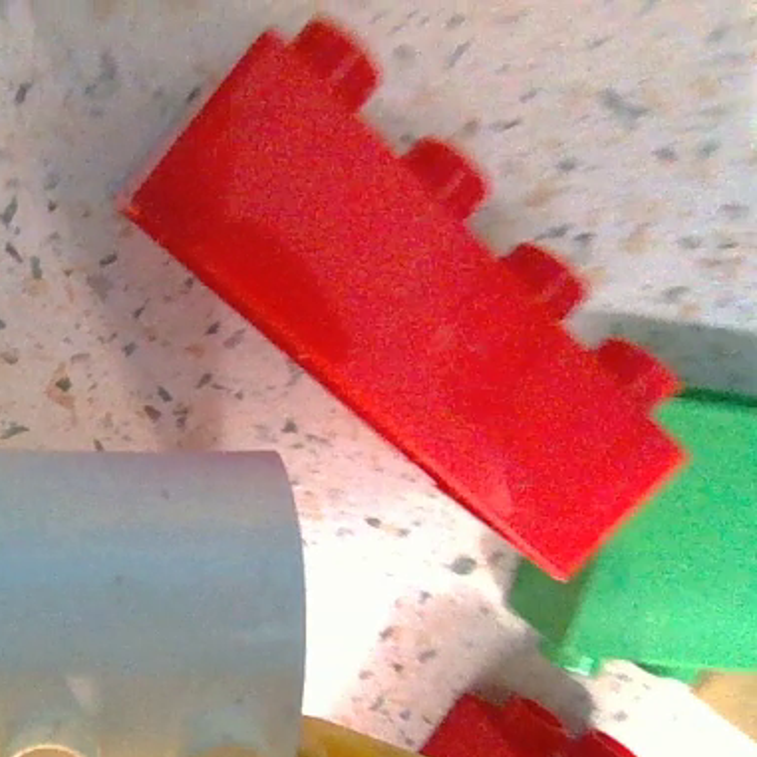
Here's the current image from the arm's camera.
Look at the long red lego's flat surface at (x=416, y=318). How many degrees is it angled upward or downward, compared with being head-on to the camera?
Down by 9 degrees.
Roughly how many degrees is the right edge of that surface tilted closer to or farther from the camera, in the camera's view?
Farther by 24 degrees.
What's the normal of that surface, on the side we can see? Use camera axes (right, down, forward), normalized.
x=0.37, y=0.21, z=-0.91
